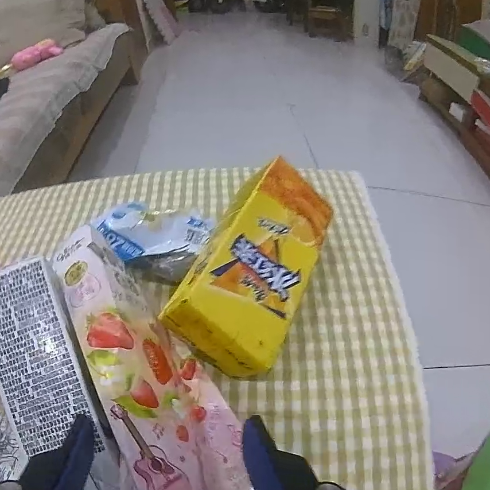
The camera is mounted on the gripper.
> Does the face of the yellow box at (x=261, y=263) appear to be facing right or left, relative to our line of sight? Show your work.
Normal (right, down, forward): (0.55, -0.40, -0.73)
Result: Right
